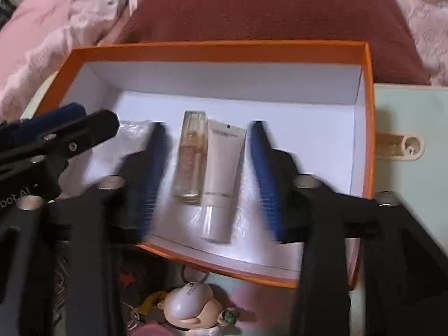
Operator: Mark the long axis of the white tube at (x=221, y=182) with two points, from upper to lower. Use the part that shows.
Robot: (x=226, y=120) and (x=215, y=242)
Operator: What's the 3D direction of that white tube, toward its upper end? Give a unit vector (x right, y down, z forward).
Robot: [0.08, -0.98, 0.19]
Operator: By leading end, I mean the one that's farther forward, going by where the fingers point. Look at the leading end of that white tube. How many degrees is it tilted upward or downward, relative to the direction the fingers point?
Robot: Up by 42°
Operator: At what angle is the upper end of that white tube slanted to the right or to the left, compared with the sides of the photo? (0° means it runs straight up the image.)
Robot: Right by 5°
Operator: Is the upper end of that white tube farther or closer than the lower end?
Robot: Farther
